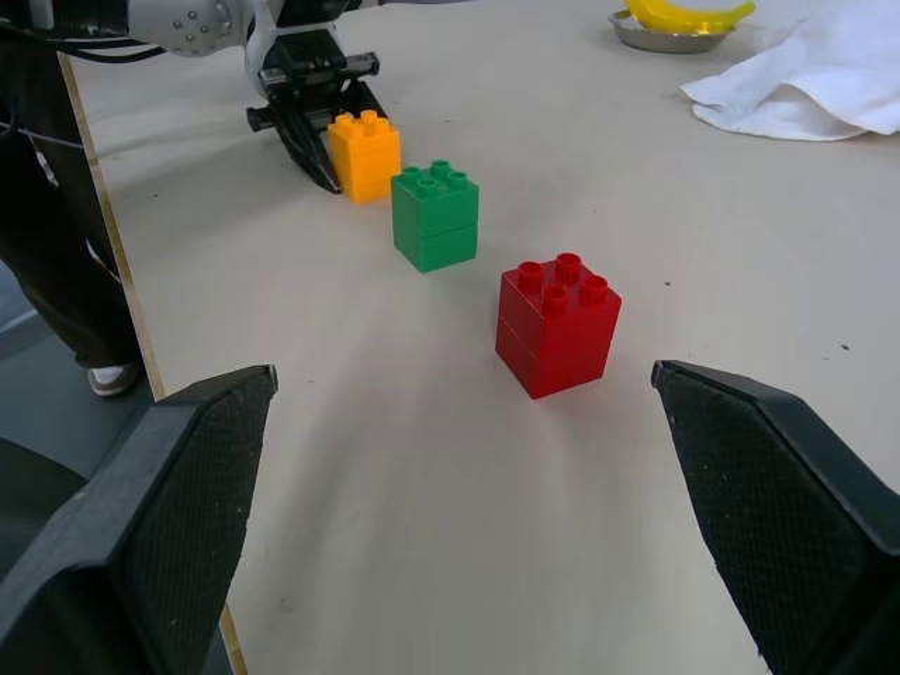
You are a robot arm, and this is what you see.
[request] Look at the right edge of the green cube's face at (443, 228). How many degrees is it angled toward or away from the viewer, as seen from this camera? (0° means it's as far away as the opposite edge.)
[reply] Away from the viewer by 33°.
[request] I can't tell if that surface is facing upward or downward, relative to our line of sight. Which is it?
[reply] Downward.
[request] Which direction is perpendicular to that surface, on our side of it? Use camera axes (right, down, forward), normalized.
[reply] [0.51, 0.54, -0.67]
